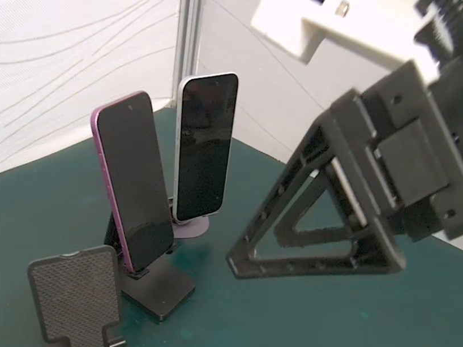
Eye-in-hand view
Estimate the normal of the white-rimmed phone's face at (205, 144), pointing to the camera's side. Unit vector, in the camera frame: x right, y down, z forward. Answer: (0.61, 0.36, -0.71)
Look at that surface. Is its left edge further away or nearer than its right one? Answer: nearer
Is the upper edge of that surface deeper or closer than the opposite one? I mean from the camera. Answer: closer
